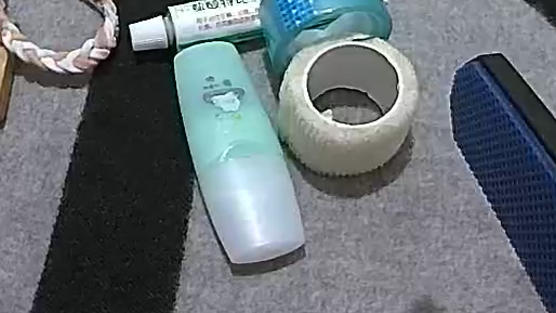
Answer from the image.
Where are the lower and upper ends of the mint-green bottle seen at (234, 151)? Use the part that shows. (269, 259) and (199, 43)
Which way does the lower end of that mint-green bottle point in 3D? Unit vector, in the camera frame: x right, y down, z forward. x=0.31, y=0.87, z=-0.39
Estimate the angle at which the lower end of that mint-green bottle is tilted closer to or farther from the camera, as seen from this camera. Closer by 25 deg
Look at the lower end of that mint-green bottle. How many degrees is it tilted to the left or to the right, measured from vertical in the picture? Right by 18 deg
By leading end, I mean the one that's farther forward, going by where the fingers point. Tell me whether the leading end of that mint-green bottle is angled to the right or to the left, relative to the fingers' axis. Left
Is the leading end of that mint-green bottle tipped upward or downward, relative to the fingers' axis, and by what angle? Up by 25 deg
